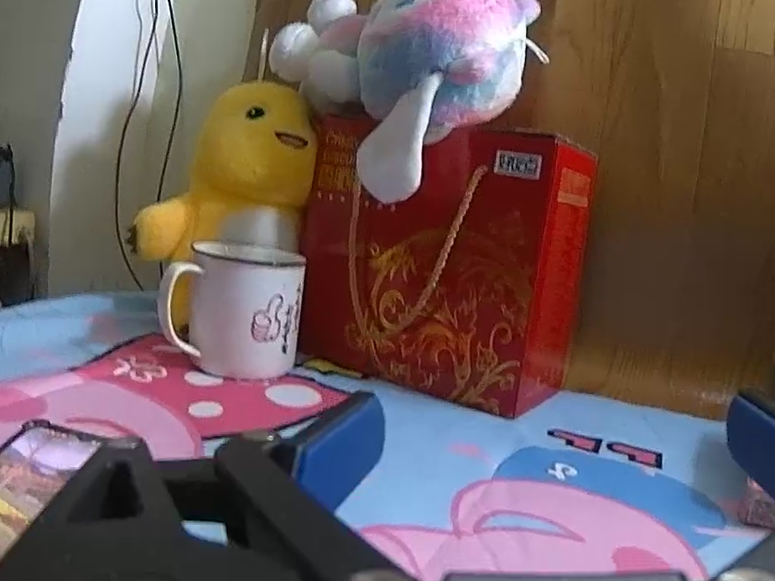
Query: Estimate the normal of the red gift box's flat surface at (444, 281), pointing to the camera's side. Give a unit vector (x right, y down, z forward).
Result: (-0.54, 0.06, -0.84)
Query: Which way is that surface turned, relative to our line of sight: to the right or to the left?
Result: to the left
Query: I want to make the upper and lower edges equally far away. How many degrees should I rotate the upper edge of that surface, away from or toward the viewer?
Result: turn it 3° away from the viewer
